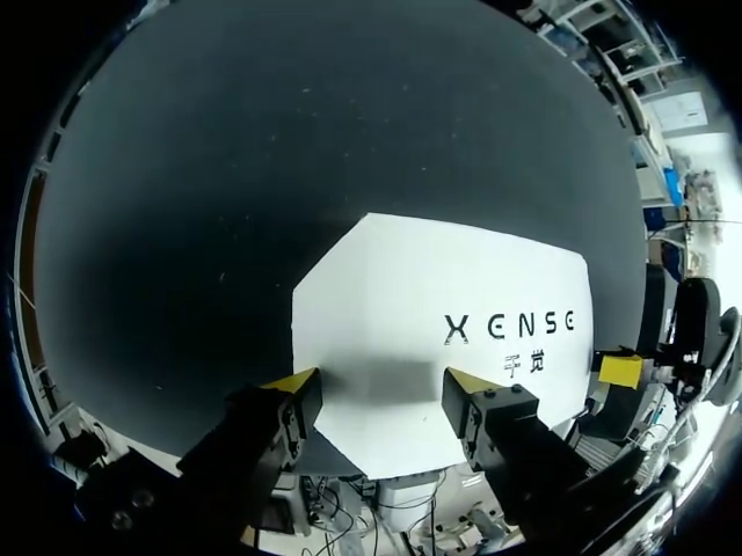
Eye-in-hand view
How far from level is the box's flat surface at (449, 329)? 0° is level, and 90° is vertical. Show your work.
Normal (right, down, forward): x=0.19, y=-0.13, z=-0.97
Up: x=0.20, y=0.03, z=-0.98
Result: 10 degrees
